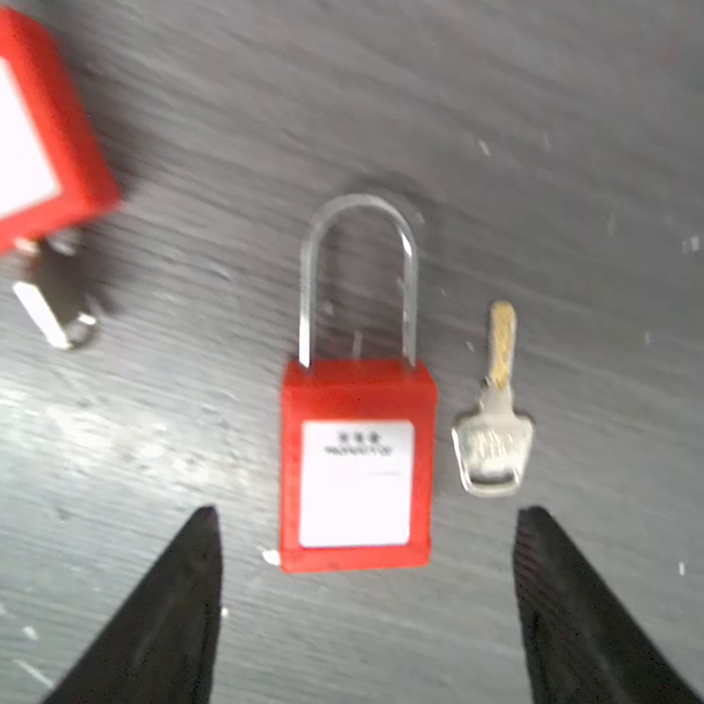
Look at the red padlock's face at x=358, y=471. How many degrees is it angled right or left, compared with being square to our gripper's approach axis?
right by 6 degrees

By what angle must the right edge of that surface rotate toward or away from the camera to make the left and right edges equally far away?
turn it toward the camera by 5 degrees

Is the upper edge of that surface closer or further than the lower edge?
closer

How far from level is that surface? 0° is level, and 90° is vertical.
1 degree

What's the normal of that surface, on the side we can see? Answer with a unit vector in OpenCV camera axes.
(0.06, 0.31, -0.95)

